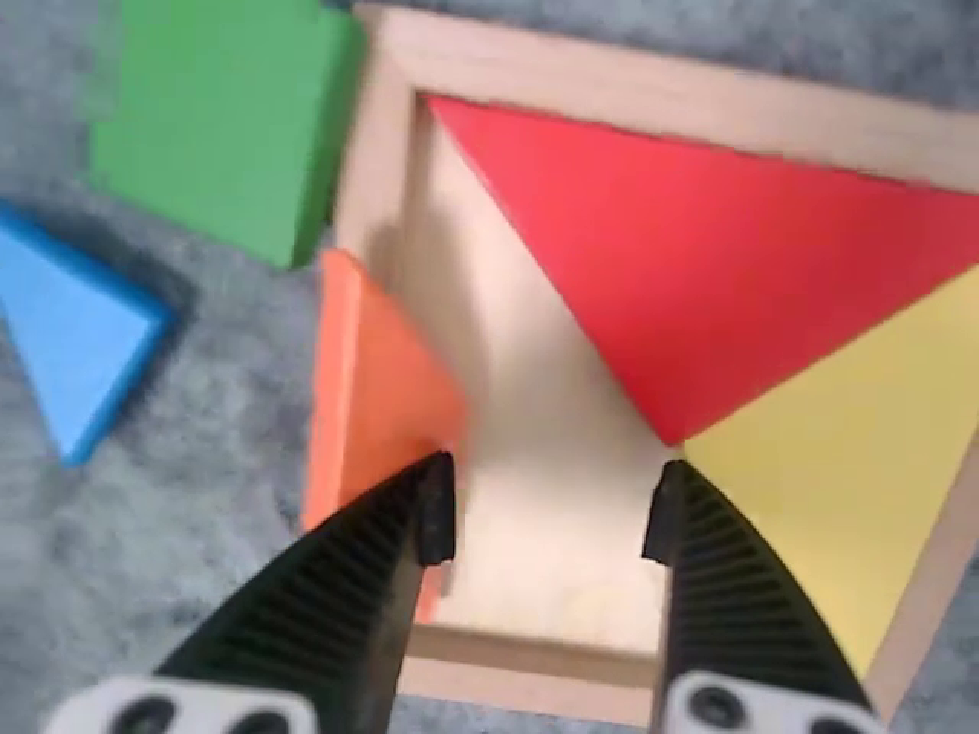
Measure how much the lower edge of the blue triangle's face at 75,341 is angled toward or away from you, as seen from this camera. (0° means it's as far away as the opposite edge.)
19 deg away from me.
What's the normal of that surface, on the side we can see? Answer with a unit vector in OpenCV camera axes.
x=-0.03, y=0.31, z=-0.95
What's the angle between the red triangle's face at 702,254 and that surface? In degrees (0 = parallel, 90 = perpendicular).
2 deg.
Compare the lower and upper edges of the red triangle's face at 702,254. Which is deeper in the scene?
The lower edge.
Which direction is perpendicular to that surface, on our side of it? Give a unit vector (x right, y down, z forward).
x=-0.07, y=0.34, z=-0.94
